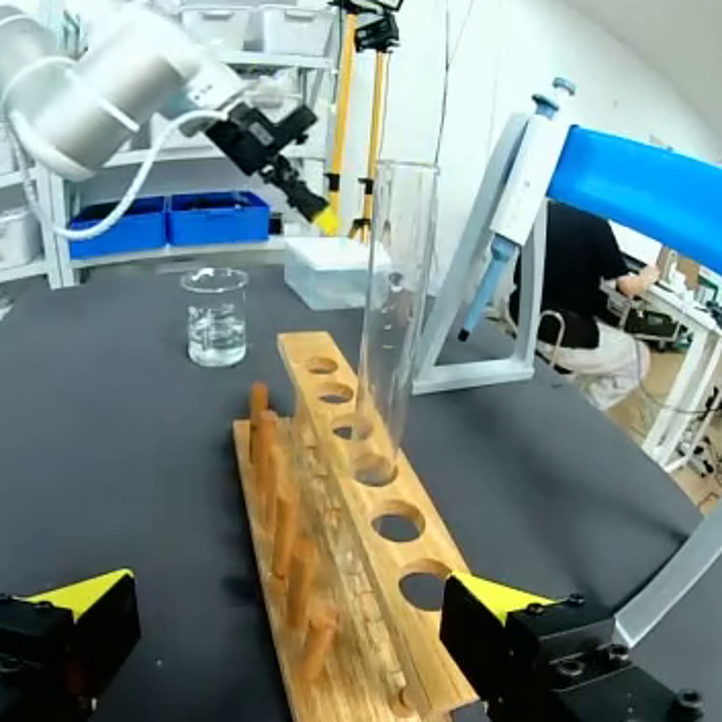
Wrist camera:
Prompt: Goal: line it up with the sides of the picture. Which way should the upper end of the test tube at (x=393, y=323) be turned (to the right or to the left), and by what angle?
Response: turn it left by 5°

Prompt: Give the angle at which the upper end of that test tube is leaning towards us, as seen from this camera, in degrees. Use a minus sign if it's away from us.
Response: 27

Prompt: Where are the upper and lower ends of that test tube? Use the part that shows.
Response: (x=403, y=161) and (x=373, y=486)

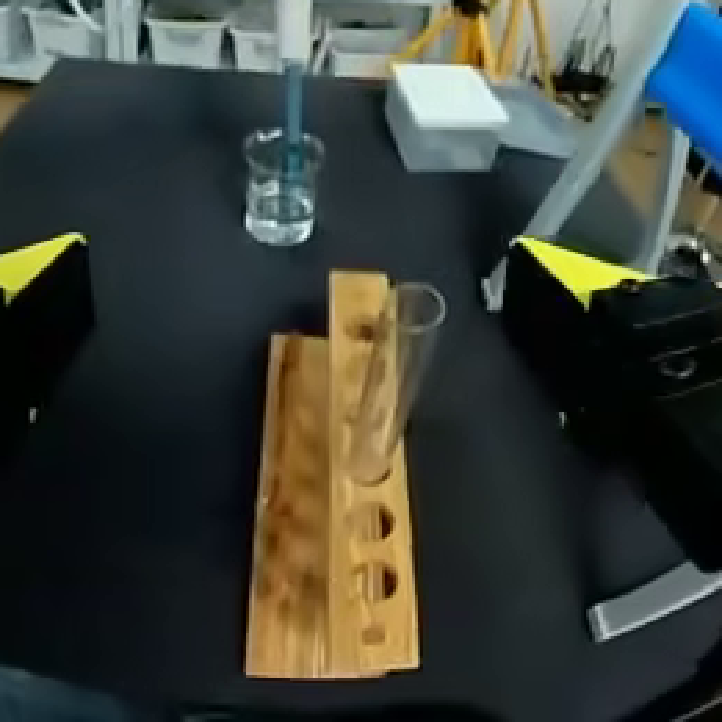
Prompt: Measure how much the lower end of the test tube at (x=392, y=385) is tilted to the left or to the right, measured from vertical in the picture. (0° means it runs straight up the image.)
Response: left by 18°

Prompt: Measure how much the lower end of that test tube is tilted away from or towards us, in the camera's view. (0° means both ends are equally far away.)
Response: away by 52°

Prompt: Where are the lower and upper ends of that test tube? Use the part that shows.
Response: (x=358, y=484) and (x=422, y=285)

